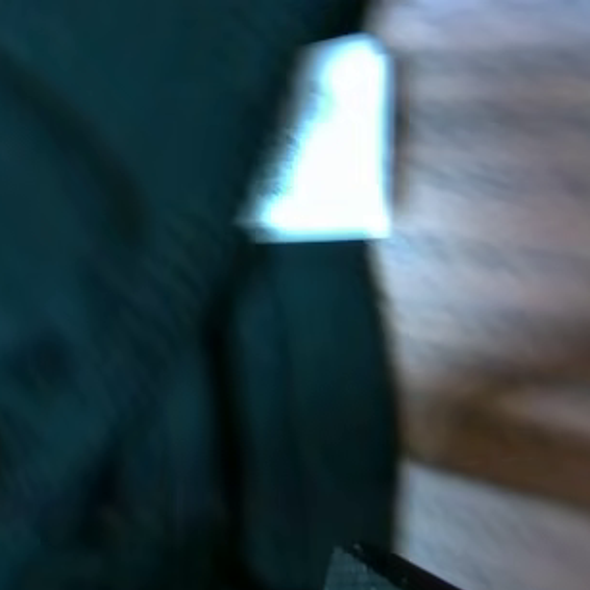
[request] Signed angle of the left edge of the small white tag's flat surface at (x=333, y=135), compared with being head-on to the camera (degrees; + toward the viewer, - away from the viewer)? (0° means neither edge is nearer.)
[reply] -1
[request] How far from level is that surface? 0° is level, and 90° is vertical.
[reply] 10°
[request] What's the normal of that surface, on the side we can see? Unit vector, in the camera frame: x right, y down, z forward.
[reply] (-0.07, 0.30, -0.95)
